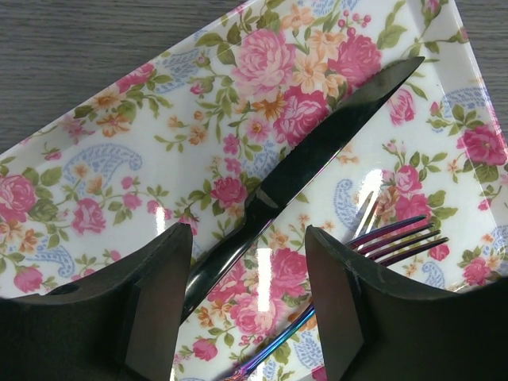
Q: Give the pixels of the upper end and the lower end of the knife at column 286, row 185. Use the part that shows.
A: column 412, row 48 and column 170, row 310
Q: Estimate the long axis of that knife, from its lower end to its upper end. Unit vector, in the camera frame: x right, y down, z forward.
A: [0.67, -0.74, -0.11]
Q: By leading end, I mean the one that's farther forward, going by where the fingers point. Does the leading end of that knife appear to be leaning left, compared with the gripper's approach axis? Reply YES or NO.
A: NO
